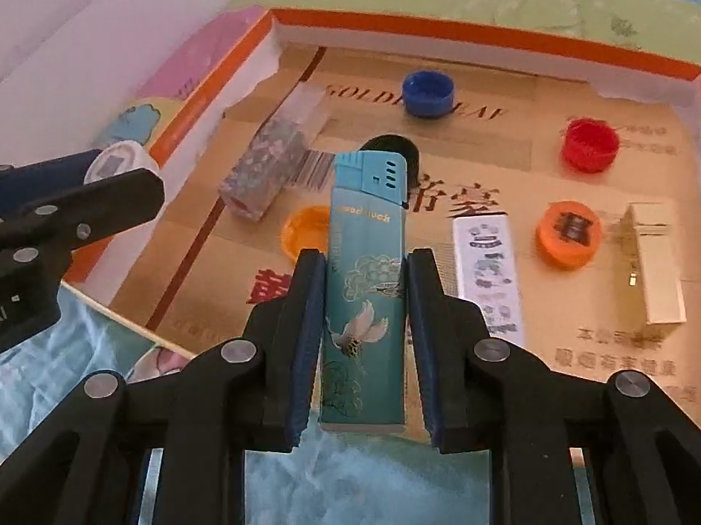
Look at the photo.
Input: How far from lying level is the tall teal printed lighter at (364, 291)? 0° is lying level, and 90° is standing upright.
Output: 10°
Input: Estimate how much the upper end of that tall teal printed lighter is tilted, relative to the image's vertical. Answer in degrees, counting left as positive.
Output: -1
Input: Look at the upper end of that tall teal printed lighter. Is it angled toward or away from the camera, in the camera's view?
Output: away
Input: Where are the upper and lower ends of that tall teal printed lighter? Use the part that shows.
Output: (367, 151) and (361, 431)
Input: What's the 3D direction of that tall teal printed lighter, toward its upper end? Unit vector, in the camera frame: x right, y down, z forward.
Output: [0.04, -0.94, 0.34]
